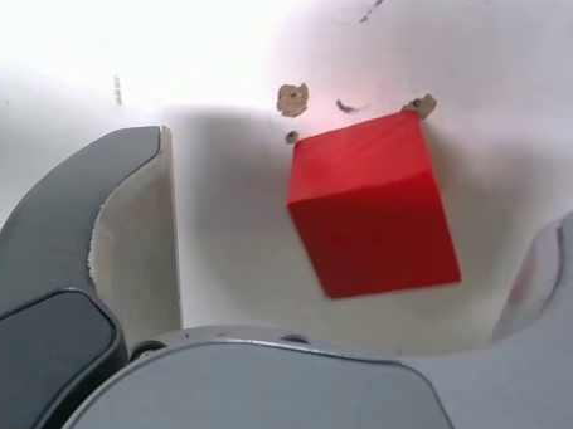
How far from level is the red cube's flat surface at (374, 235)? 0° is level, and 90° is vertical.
1 degree
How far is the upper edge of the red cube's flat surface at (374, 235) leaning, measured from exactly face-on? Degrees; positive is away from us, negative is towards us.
-37
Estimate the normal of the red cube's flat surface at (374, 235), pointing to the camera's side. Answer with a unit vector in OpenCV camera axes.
[-0.07, 0.56, -0.82]
